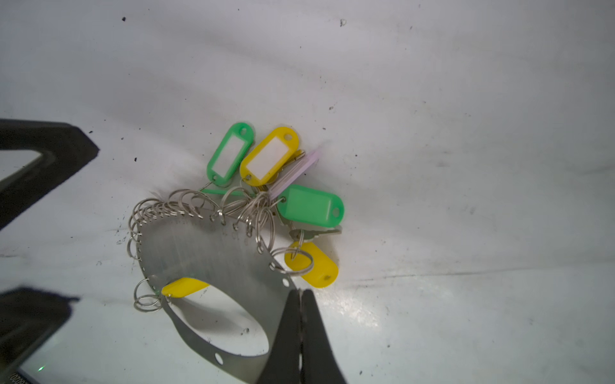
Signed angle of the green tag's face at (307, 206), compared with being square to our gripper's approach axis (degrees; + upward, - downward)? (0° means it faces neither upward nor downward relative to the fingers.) 29
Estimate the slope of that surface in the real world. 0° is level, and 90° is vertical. 9 degrees.
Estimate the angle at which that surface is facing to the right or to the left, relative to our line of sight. Left by 5 degrees.
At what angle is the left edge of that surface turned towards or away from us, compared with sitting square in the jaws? Away by 8 degrees.
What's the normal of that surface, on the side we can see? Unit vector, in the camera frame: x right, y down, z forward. (-0.09, 0.00, -1.00)
